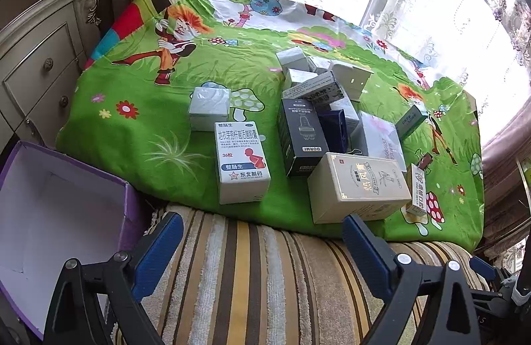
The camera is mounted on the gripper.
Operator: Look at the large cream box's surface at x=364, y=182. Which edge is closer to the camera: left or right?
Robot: the left edge
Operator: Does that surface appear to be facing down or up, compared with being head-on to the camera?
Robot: up
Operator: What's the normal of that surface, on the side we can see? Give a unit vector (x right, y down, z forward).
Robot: (0.19, -0.55, -0.82)
